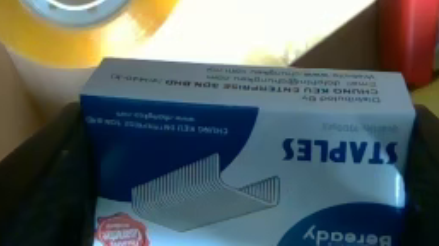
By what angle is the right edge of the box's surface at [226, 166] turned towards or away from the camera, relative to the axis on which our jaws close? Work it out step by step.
Normal (right, down, forward): [-0.12, 0.47, -0.87]
Line between the fingertips: [1.00, 0.02, -0.03]
Result: towards the camera by 5 degrees

